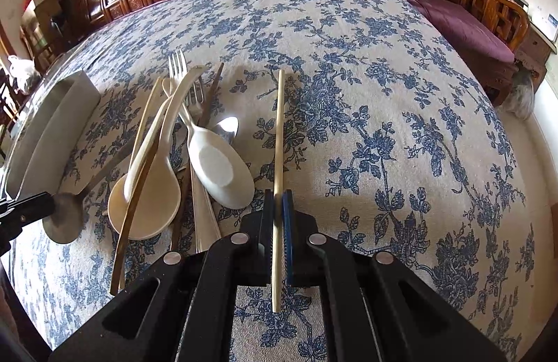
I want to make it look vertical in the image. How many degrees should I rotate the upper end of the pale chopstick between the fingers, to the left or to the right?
Turn it to the left by 1°
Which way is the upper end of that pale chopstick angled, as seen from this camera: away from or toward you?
Away from me
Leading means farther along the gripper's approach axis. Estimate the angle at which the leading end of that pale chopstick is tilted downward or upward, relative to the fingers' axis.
Upward by 40°
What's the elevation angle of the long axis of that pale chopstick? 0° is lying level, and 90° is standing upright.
2°
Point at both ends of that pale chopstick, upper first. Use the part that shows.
(280,69) and (276,312)
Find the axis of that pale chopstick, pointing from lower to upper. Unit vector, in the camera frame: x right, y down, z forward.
x=0.01, y=-0.90, z=0.43
